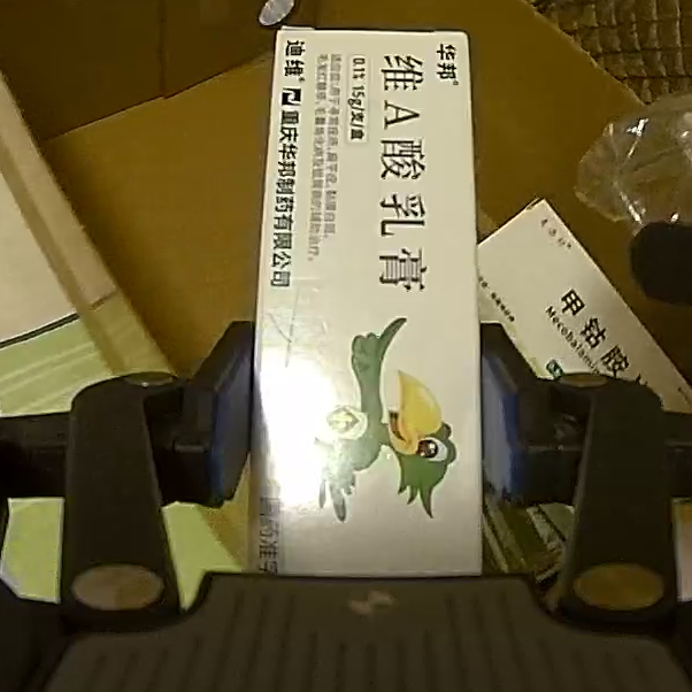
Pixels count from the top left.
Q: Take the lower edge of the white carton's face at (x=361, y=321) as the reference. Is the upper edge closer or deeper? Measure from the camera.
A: Deeper.
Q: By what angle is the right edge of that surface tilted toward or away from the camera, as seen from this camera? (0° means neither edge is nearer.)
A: Away by 2 degrees.
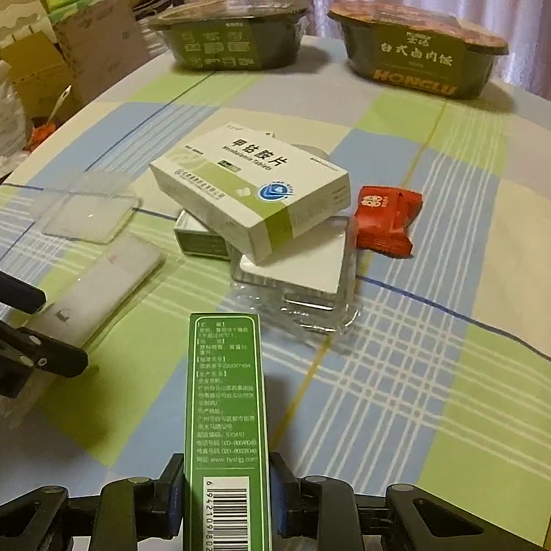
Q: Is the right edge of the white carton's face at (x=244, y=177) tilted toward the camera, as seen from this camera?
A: Yes.
